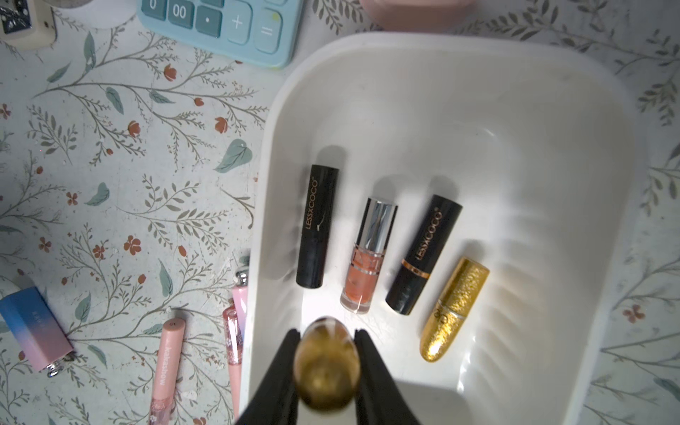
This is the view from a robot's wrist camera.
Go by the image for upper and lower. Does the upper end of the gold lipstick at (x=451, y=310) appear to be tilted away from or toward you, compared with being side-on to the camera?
toward

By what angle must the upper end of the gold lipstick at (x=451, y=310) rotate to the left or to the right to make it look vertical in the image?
turn it 28 degrees left

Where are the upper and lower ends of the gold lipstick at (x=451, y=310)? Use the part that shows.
(x=476, y=261) and (x=425, y=359)

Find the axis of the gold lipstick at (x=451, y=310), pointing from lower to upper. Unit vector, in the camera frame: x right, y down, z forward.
[0.42, -0.90, -0.12]

